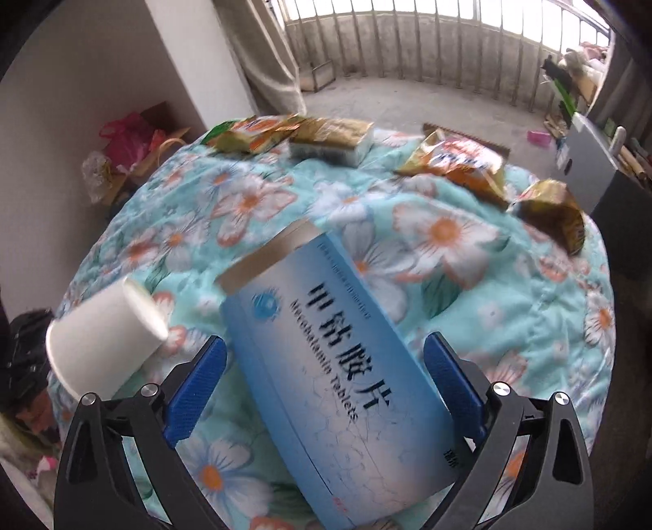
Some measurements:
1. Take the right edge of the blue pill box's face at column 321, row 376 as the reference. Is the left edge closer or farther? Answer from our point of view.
Farther
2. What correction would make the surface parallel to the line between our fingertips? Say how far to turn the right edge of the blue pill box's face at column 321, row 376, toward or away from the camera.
Turn it away from the camera by 13°
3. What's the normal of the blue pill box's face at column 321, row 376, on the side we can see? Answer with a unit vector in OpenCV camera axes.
(-0.21, -0.45, -0.87)
